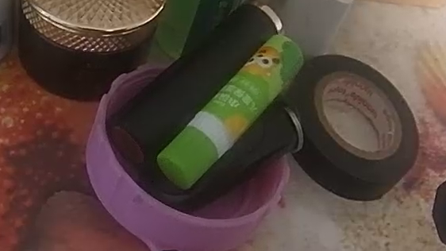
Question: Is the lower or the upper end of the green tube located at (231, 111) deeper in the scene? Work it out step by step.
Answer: Ends: upper (294, 42); lower (166, 177)
Axis, lower to upper (right, down, forward): (0.63, -0.63, 0.45)
Result: Upper.

